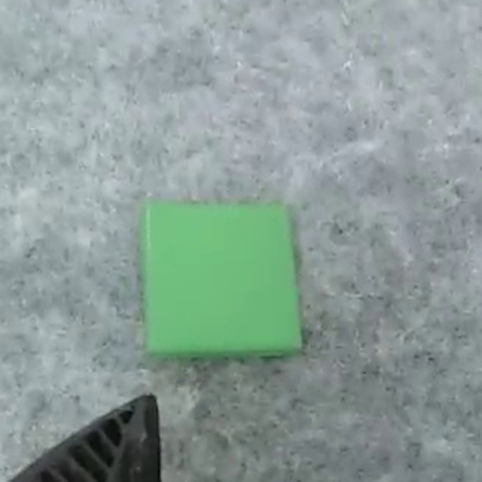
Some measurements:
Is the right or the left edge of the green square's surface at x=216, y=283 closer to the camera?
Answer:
left
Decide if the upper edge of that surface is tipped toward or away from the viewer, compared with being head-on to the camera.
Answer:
away
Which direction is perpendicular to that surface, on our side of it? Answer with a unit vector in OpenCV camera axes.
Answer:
x=0.22, y=-0.33, z=-0.92
